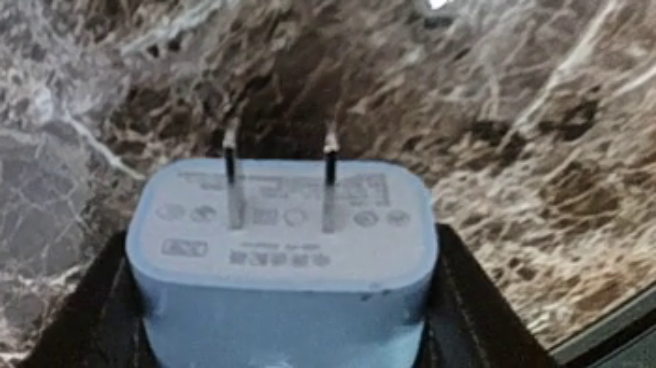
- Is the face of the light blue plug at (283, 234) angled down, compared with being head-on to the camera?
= Nope.
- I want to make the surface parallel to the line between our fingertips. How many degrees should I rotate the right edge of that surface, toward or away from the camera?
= 0 deg.
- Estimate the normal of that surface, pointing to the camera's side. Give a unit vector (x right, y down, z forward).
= x=0.03, y=-0.69, z=-0.72
